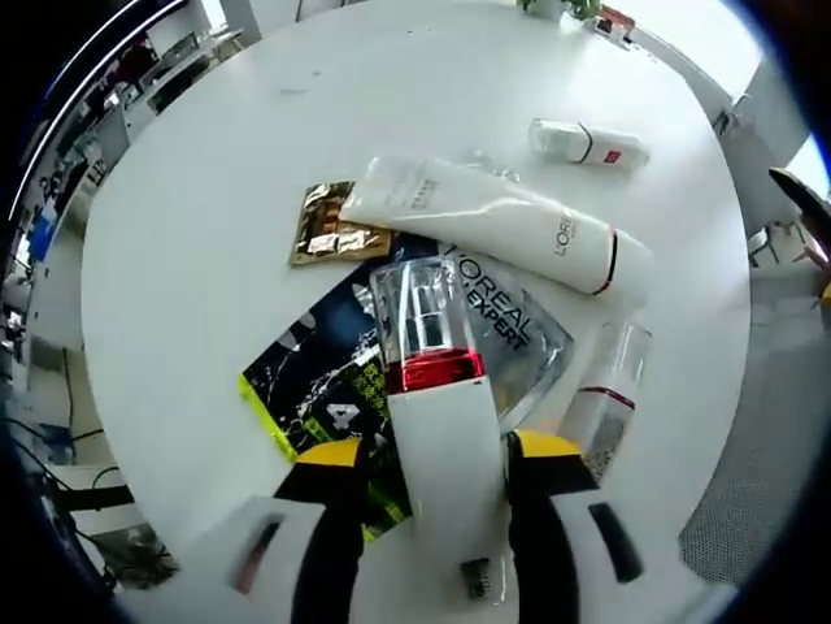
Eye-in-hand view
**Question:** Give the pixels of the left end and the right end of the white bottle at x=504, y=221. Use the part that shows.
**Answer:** x=348, y=180 and x=650, y=287

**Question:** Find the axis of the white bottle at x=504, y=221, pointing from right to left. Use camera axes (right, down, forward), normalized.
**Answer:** [-0.90, -0.36, 0.24]

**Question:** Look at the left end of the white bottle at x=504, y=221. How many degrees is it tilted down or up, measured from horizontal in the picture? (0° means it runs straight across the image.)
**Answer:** Up by 19 degrees

